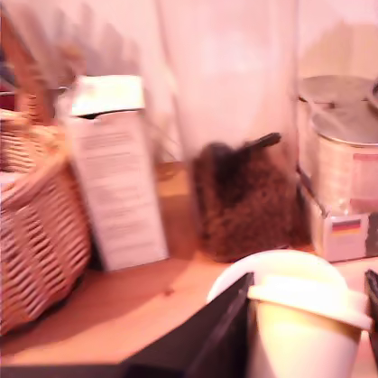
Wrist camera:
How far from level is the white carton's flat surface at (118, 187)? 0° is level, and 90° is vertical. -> 90°
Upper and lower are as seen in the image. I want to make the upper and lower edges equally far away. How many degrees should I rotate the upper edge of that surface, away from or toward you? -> turn it 28° away from me
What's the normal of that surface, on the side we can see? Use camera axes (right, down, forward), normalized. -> [0.16, 0.48, -0.87]
